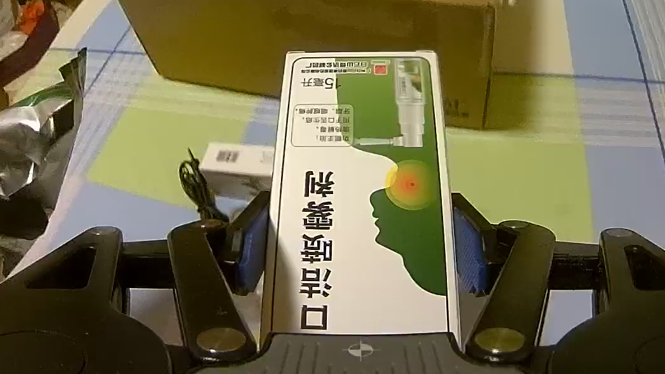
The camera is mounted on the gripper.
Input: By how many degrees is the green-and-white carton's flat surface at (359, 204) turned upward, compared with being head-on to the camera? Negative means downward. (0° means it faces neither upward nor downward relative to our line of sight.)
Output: 22
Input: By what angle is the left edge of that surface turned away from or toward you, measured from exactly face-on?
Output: 0 deg.
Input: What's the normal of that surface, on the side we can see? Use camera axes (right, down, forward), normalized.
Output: x=-0.06, y=-0.40, z=-0.91
